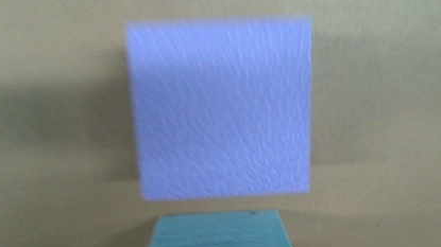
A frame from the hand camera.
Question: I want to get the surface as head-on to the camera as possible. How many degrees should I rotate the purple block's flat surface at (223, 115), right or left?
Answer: Turn it left by 1°

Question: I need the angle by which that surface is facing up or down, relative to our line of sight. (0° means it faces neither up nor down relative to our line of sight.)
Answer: Down by 8°

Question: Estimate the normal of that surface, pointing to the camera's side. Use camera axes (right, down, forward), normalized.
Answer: x=0.01, y=0.16, z=-0.99

